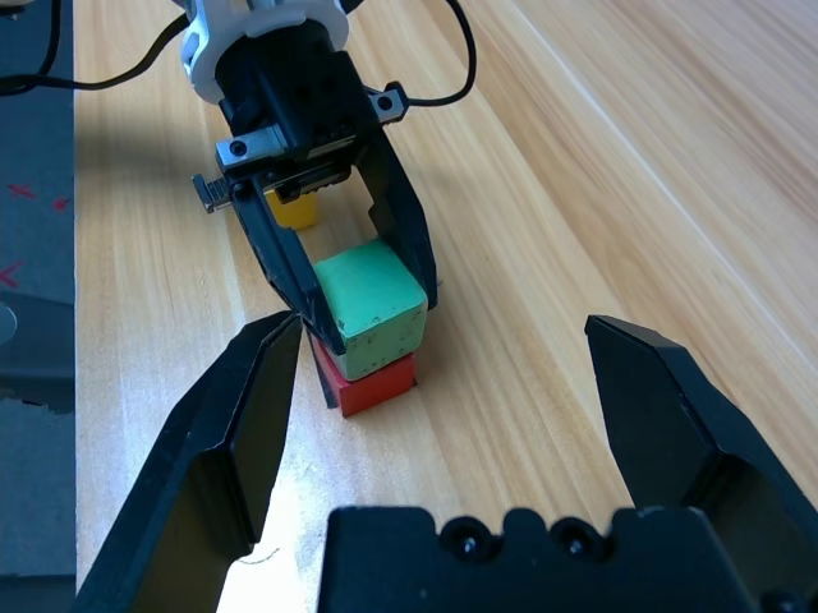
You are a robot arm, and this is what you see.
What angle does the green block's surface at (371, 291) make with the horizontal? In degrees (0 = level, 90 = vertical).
3°.
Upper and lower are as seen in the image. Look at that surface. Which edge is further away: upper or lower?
The upper edge.
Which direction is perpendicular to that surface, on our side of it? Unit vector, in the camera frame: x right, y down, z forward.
(0.05, -0.57, -0.82)
